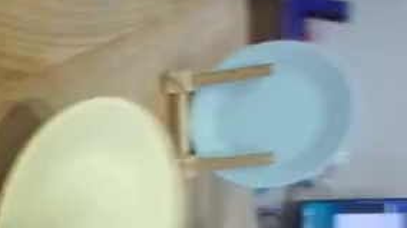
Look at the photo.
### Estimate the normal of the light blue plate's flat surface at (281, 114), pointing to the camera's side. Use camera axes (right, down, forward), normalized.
(-0.02, -0.03, -1.00)

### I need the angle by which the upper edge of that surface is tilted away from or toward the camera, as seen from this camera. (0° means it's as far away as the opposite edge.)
away by 1°

